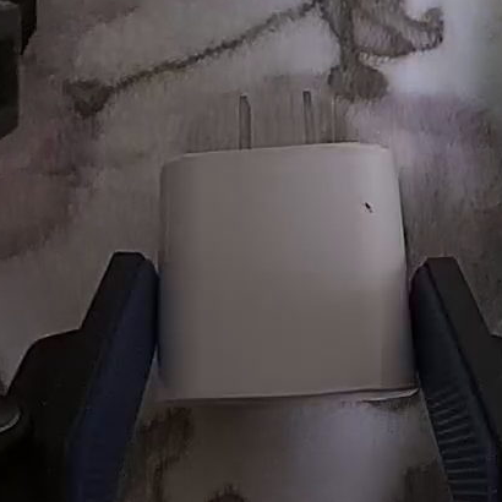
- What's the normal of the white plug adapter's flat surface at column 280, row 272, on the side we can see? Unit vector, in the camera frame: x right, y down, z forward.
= [-0.06, -0.20, -0.98]
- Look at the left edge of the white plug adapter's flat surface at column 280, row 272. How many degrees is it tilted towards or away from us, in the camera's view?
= 1 degree away
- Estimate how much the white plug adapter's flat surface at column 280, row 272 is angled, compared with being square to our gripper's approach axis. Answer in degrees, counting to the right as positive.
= -2
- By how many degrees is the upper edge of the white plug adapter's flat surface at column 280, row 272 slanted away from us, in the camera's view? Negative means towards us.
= 10
